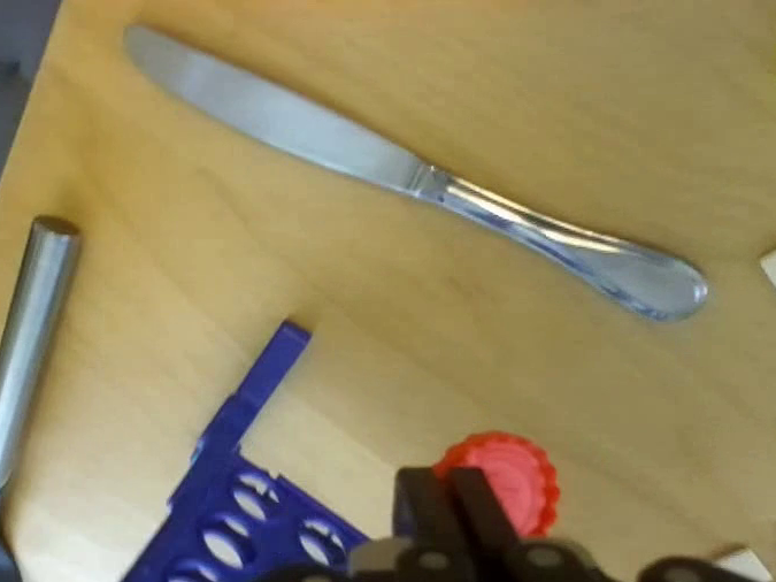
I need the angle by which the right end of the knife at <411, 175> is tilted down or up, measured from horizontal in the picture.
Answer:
24 deg down
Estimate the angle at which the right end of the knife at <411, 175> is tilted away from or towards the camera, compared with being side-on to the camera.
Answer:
3 deg towards the camera
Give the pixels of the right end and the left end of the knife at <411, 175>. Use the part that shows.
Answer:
<701, 306> and <122, 43>
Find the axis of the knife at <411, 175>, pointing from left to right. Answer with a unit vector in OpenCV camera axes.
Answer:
(0.91, 0.42, -0.01)
